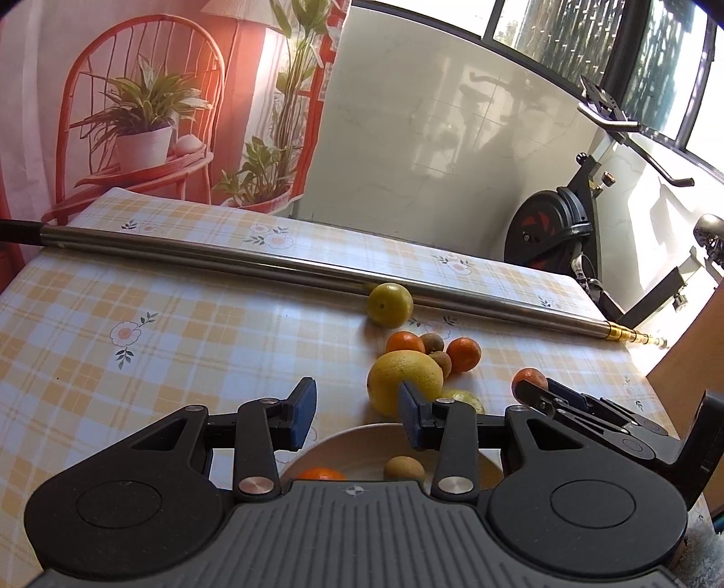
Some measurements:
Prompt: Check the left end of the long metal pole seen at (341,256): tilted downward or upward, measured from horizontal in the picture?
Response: upward

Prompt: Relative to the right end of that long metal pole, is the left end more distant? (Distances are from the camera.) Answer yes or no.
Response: no

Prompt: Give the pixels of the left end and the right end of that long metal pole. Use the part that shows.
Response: (42,215) and (637,325)

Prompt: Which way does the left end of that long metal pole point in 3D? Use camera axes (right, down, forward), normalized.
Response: x=-0.97, y=-0.17, z=-0.19

